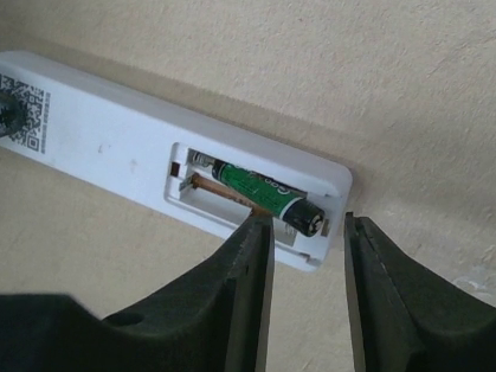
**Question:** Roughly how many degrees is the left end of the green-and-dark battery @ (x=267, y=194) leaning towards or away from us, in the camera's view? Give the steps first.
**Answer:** Ends: left (x=211, y=163); right (x=322, y=225)
Axis, right to left (right, down, forward): x=-0.77, y=-0.44, z=0.46
Result: away by 25 degrees

